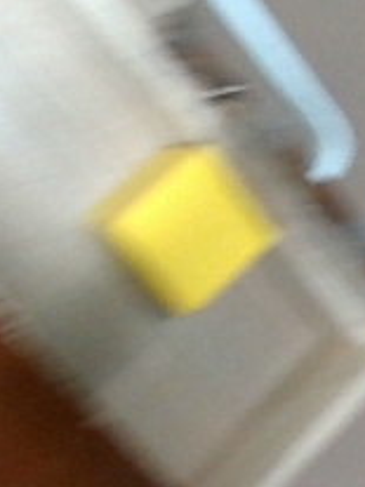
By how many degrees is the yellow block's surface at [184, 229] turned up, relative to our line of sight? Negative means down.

-5

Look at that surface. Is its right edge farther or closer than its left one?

Farther

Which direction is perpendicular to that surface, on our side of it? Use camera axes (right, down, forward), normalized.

(0.35, 0.09, -0.93)

